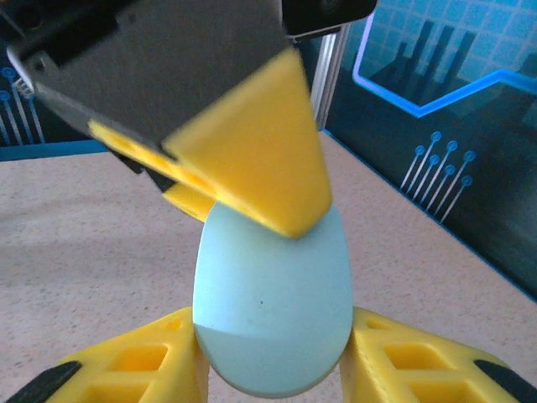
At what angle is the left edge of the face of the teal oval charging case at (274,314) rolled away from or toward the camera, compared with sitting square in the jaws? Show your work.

Normal (right, down, forward): [-0.01, -0.42, -0.91]
Line between the fingertips: [1.00, -0.01, -0.01]
Result: 0°

